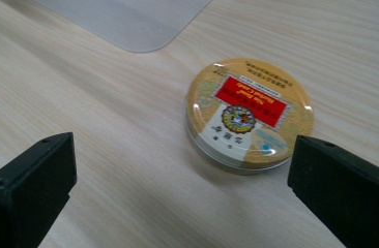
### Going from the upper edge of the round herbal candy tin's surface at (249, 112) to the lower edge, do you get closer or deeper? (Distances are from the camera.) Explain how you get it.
Normal (right, down, forward): (0.08, -0.46, -0.88)
Result: closer

